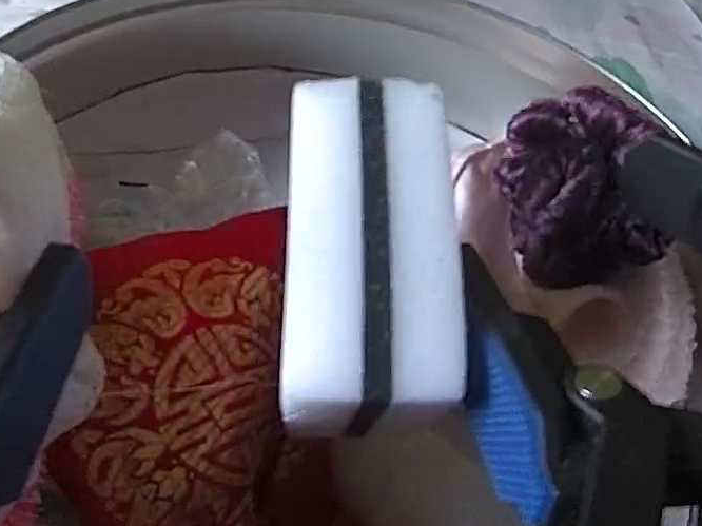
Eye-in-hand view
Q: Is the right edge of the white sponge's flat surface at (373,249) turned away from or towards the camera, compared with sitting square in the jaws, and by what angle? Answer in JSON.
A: {"direction": "towards", "degrees": 2}
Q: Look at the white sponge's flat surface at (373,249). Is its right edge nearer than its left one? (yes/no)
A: no
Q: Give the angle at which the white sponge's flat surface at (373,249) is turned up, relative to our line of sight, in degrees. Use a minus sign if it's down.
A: 20
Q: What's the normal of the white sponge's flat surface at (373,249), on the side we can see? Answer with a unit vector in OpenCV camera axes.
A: x=0.10, y=-0.32, z=-0.94
